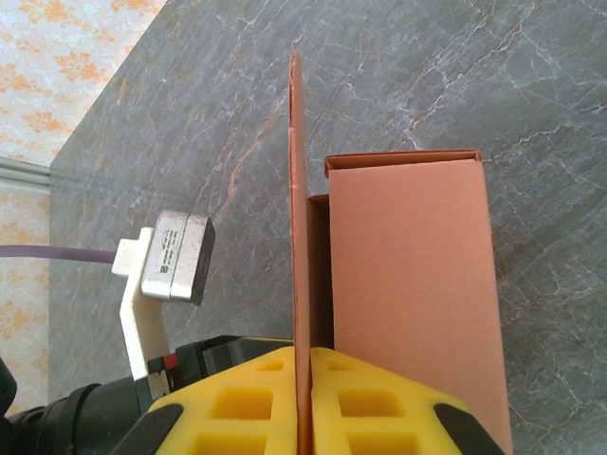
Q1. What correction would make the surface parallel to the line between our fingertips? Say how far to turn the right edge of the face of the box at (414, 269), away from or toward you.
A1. Turn it away from me by 12°

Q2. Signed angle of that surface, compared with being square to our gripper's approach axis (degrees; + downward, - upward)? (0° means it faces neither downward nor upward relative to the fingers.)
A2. -35

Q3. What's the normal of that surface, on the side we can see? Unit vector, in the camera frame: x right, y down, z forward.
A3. x=-0.22, y=-0.15, z=-0.96

